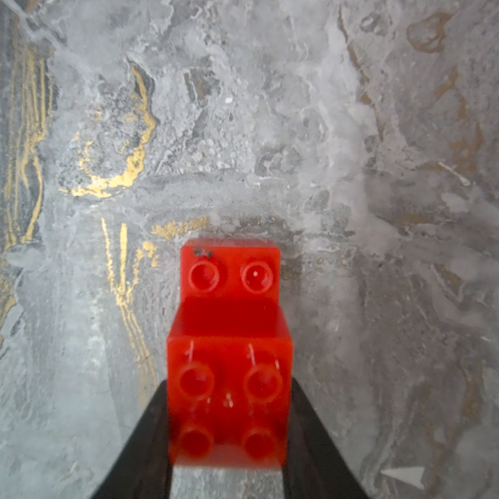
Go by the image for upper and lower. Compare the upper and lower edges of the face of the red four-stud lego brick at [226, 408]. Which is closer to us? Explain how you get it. Normal (right, down, forward): x=0.06, y=0.15, z=-0.99
Result: Upper
